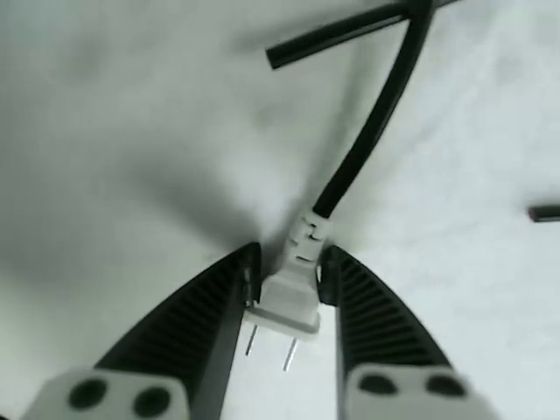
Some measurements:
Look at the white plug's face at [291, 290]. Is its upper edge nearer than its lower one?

Yes.

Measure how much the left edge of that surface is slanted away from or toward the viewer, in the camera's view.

8° away.

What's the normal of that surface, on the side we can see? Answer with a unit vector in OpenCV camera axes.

(-0.17, 0.09, -0.98)

